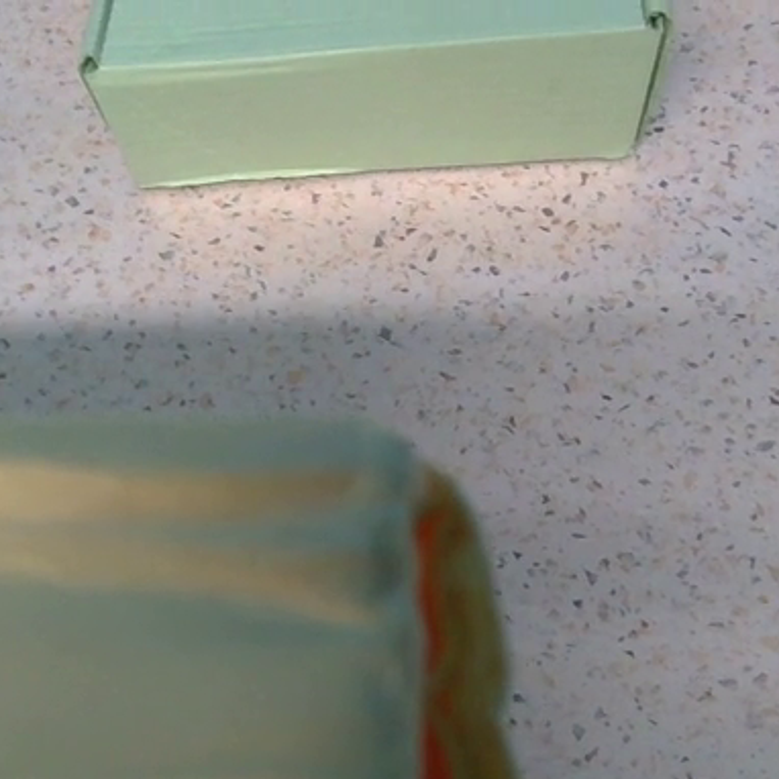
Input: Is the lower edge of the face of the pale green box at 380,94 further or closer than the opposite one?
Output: further
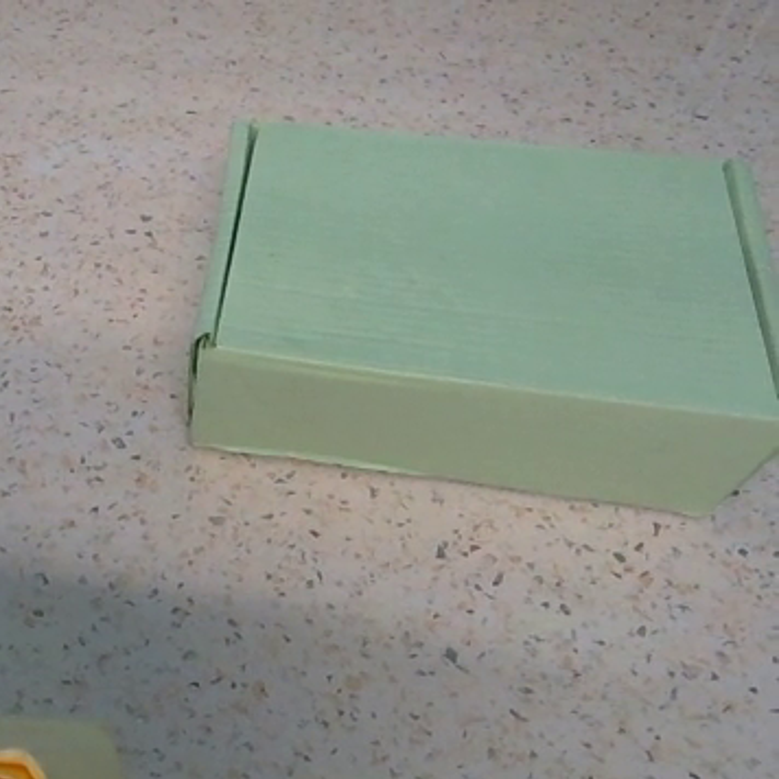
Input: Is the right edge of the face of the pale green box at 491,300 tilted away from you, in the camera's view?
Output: yes
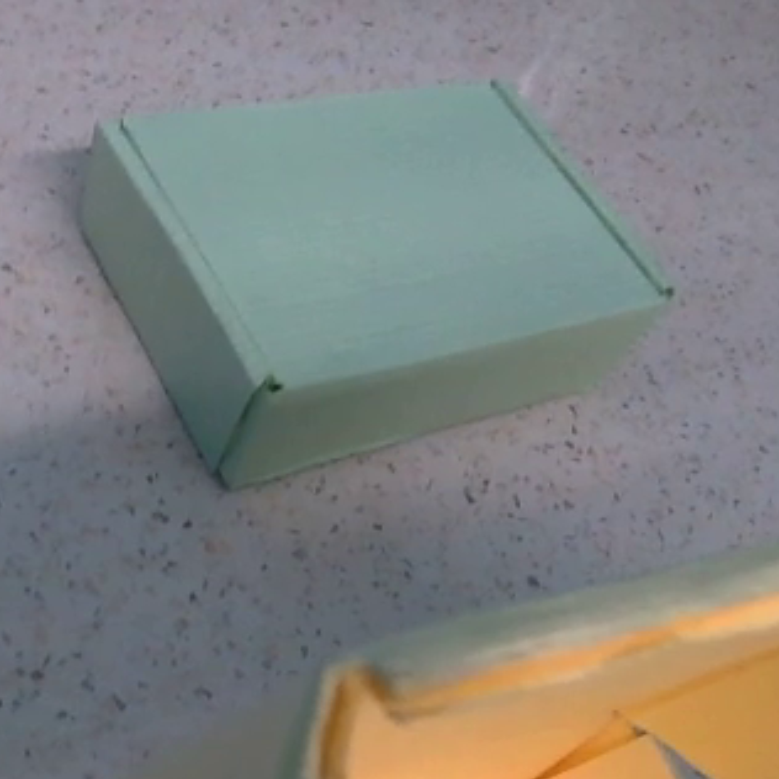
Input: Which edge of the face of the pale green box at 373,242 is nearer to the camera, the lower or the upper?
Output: lower
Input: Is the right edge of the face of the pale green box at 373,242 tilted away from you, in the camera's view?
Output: yes
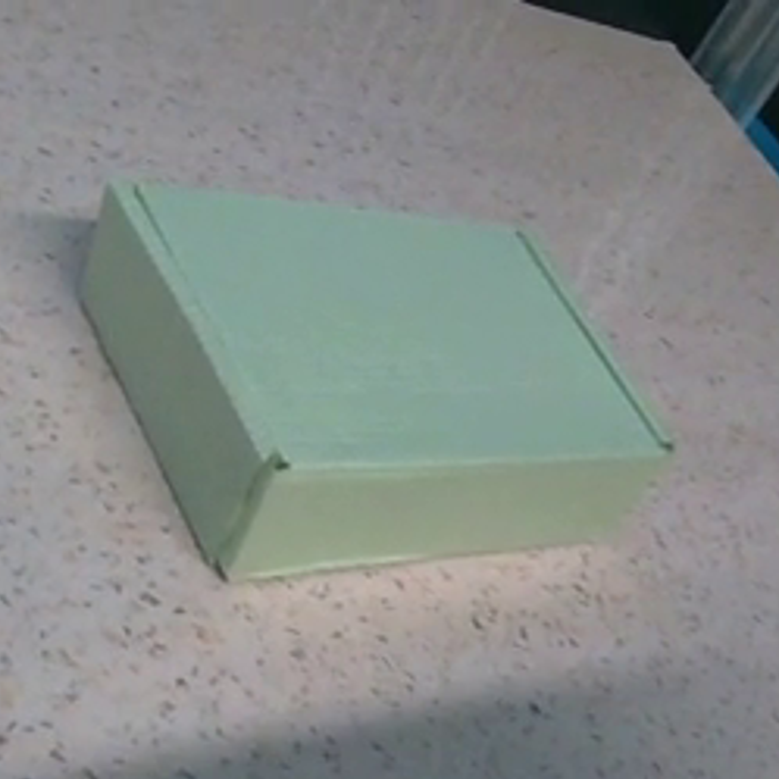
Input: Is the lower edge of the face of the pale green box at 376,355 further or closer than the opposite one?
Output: closer
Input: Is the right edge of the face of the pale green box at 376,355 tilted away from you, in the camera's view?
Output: yes
